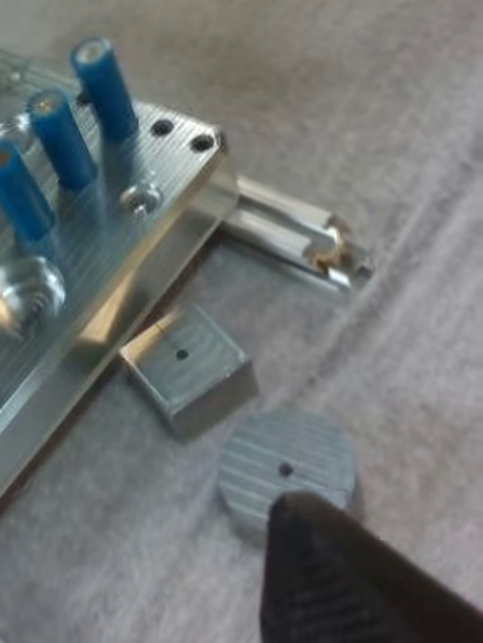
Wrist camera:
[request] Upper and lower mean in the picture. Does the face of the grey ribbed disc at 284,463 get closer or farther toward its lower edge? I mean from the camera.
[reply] Closer.
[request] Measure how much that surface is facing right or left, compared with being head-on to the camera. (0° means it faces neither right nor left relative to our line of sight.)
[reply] Left by 9 degrees.
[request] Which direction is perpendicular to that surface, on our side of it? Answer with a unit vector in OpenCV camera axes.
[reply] x=-0.18, y=-0.50, z=-0.85
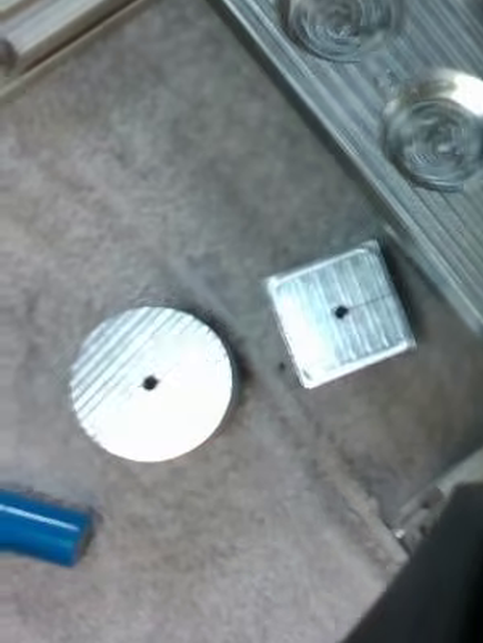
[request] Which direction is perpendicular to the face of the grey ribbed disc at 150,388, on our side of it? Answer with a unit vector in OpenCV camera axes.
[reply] x=-0.12, y=-0.07, z=-0.99
